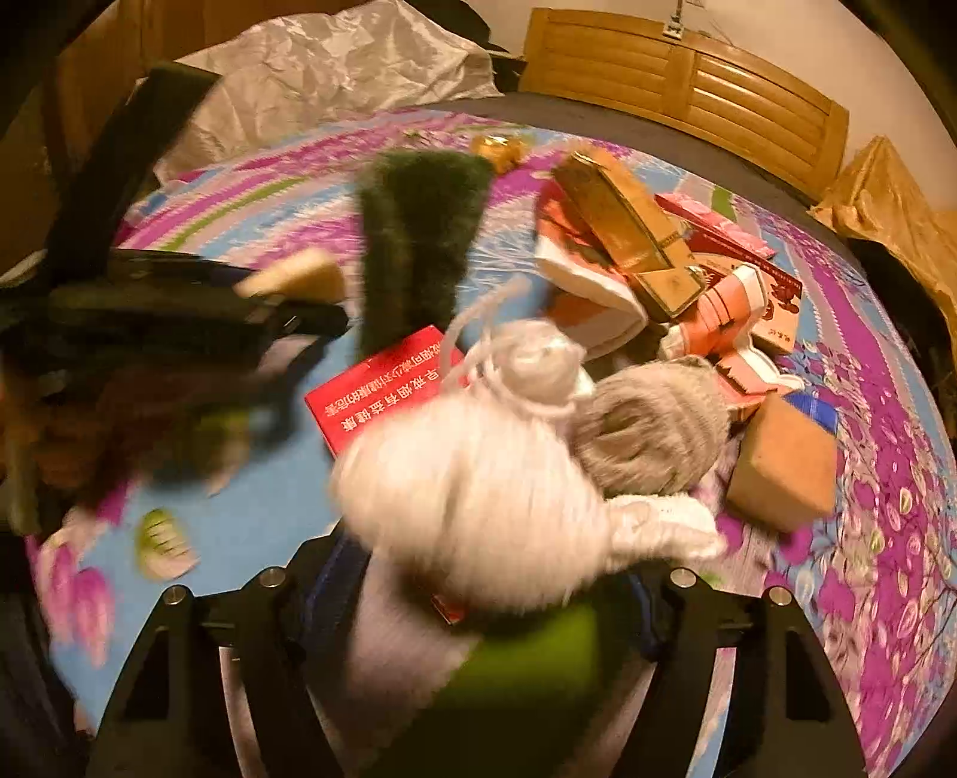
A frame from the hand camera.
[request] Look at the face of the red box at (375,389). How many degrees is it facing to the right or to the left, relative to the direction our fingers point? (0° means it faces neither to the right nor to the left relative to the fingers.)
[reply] Right by 5°.
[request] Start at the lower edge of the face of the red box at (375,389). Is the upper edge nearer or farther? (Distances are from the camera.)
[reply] Farther.
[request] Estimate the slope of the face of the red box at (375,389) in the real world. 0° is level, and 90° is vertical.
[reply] 15°.
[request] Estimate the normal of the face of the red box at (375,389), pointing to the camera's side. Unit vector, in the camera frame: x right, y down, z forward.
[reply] [0.07, -0.42, -0.90]
